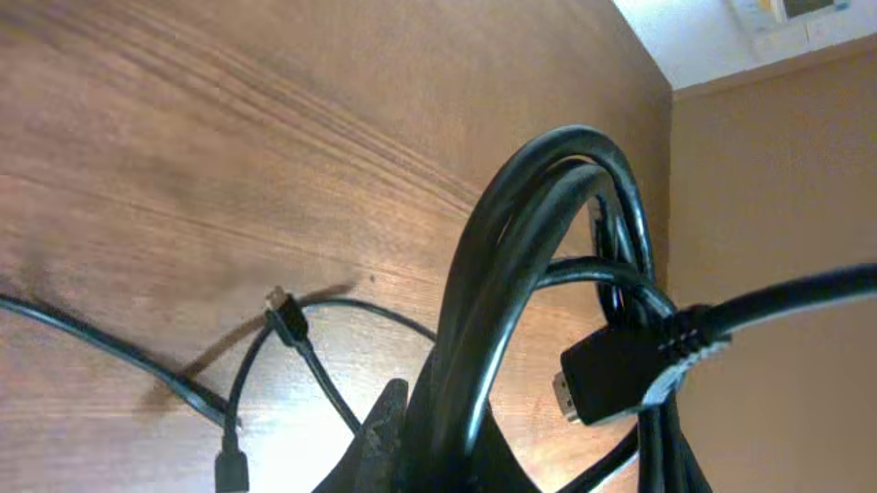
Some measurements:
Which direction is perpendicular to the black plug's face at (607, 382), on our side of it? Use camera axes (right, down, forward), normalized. x=-0.65, y=-0.25, z=-0.72
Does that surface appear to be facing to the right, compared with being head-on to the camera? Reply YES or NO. NO
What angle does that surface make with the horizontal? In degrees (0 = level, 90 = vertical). 87°.
